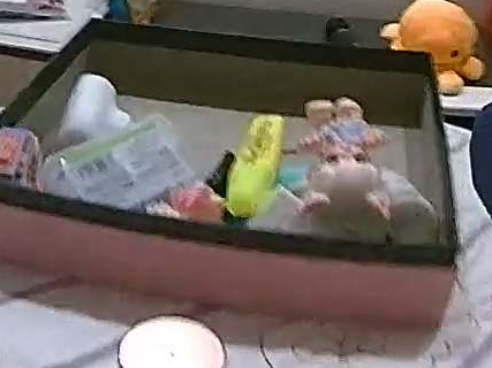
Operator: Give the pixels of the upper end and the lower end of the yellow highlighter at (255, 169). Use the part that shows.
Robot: (273, 114) and (236, 223)
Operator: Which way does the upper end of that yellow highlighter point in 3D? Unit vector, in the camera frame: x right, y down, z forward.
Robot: [0.19, -0.58, 0.79]
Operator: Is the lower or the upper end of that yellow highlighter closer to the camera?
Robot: Lower.
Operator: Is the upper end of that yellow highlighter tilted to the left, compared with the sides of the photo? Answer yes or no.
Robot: No.
